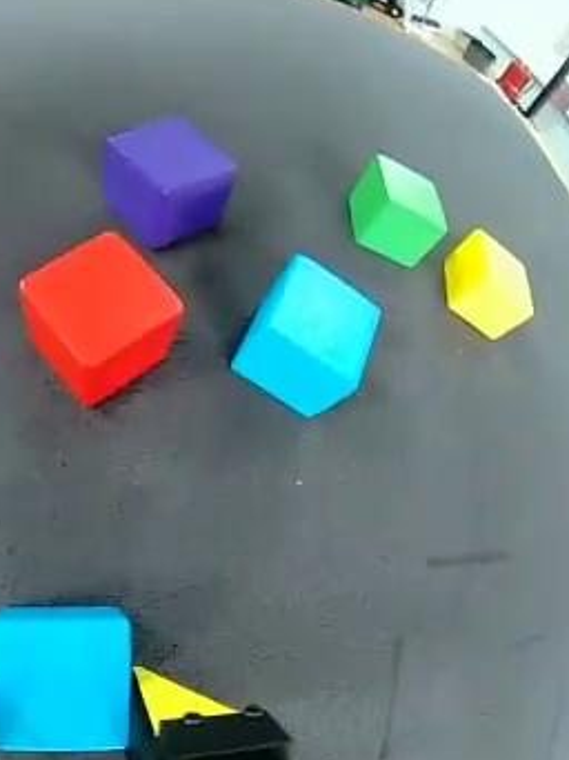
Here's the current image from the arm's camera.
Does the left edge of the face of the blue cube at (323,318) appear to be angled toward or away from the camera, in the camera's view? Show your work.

Normal (right, down, forward): x=0.39, y=-0.34, z=-0.85
Result: toward the camera

